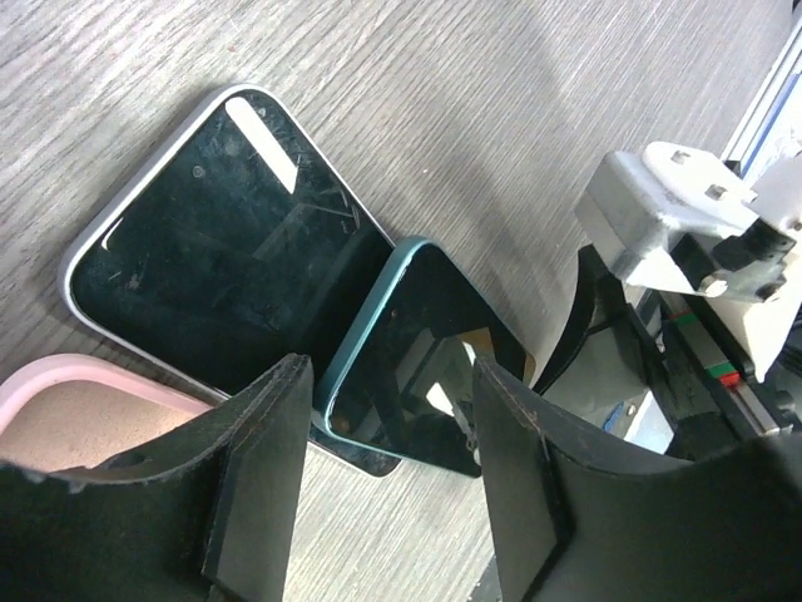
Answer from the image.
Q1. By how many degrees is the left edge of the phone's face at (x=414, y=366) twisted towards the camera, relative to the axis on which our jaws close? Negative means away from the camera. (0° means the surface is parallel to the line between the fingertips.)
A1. 43

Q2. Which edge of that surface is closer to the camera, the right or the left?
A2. Left.

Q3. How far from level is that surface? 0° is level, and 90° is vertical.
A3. 2 degrees.

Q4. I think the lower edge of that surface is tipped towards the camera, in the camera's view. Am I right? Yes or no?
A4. No.

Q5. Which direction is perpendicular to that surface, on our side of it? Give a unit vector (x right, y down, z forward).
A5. x=0.69, y=0.29, z=-0.66

